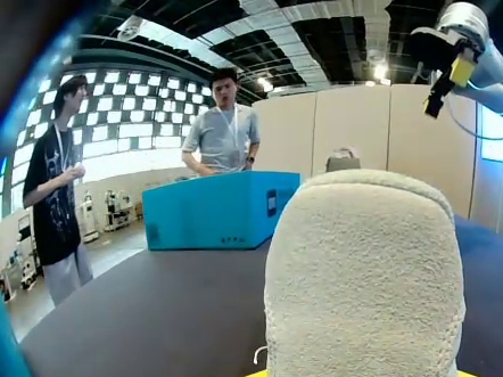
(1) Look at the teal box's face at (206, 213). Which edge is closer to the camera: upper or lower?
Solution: upper
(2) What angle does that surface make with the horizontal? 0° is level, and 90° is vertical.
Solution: 88°
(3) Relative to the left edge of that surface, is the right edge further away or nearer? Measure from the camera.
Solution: nearer
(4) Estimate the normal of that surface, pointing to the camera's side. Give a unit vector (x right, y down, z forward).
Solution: x=-0.41, y=0.08, z=-0.91
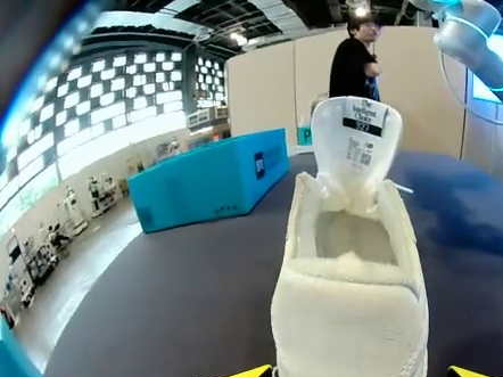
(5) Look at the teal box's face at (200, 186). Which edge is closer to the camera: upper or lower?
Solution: upper
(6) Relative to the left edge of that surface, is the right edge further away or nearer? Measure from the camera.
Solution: nearer
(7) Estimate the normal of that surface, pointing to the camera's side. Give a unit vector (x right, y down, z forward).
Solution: x=-0.31, y=0.33, z=-0.89
